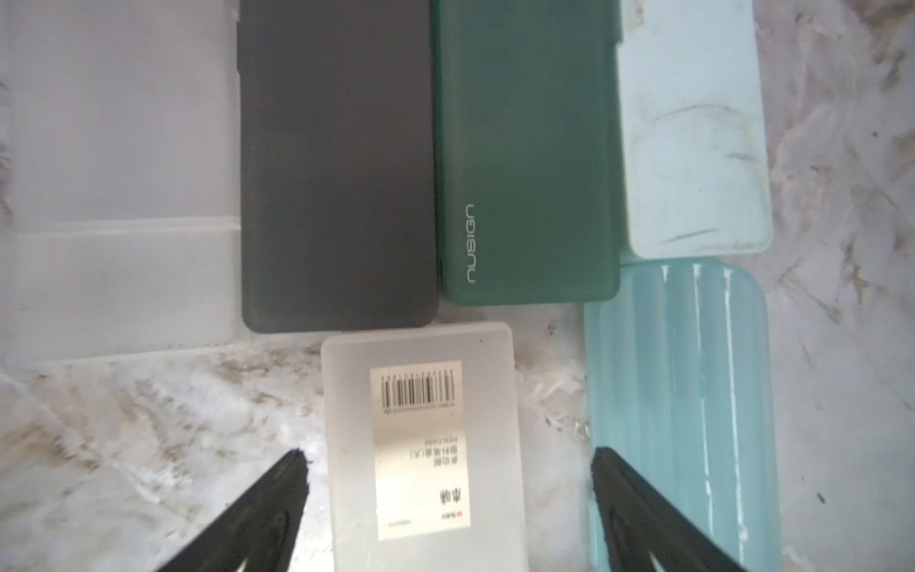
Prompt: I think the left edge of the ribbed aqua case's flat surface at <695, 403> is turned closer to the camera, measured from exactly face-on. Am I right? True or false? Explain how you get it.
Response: Normal (right, down, forward): x=0.08, y=0.00, z=-1.00
Result: True.

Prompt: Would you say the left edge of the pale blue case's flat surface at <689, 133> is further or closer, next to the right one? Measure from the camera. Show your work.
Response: Normal (right, down, forward): x=0.14, y=0.00, z=-0.99
Result: Closer.

